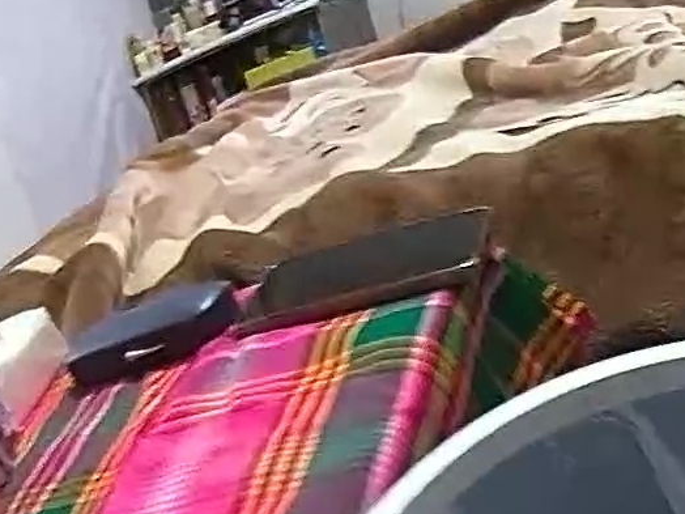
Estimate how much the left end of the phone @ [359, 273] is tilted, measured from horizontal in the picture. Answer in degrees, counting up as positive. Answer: -16
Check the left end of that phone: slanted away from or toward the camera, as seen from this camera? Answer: Away
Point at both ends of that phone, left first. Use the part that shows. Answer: [228, 315] and [493, 237]
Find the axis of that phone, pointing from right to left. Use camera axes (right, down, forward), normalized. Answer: [-0.89, 0.24, 0.39]
